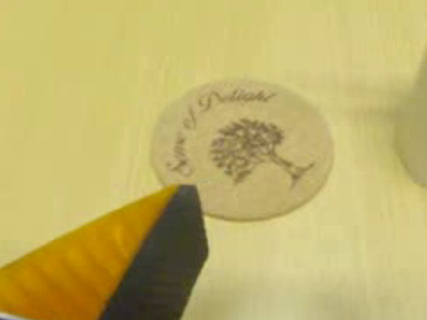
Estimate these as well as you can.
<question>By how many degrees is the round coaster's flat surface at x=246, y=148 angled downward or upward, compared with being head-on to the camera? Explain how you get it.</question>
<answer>Normal (right, down, forward): (-0.04, -0.46, -0.89)
Result: 29° upward</answer>
